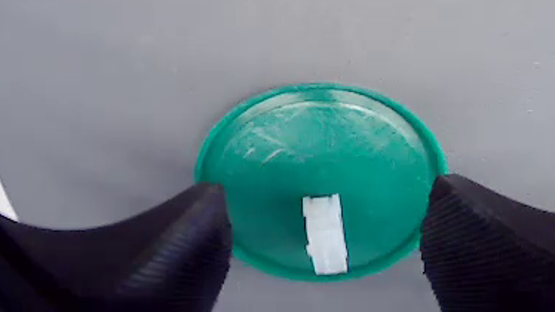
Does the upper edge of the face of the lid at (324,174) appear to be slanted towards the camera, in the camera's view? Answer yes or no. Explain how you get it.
Normal (right, down, forward): [-0.12, 0.33, -0.93]
Result: Yes

